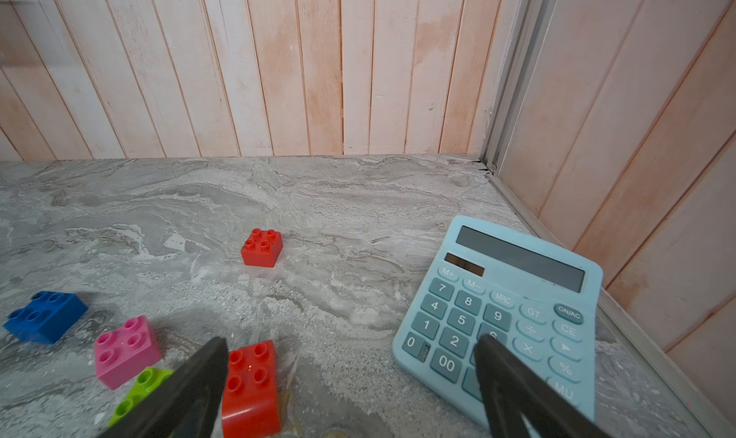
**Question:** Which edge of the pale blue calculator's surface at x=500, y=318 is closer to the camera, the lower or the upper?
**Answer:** lower

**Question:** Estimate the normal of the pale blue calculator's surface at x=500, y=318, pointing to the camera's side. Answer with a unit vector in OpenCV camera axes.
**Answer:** (-0.10, -0.69, -0.71)

